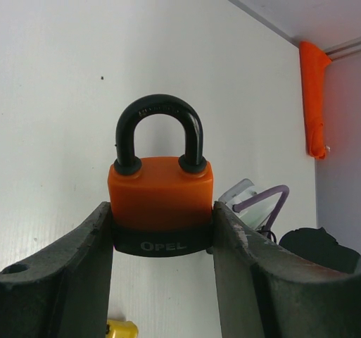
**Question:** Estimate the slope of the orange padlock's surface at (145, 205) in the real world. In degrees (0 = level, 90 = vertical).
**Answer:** 50°.

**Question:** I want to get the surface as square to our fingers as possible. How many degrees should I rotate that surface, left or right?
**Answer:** 0°.

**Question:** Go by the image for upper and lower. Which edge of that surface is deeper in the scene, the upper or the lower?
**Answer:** Lower.

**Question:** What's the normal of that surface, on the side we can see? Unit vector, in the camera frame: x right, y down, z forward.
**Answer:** [0.03, 0.45, -0.89]

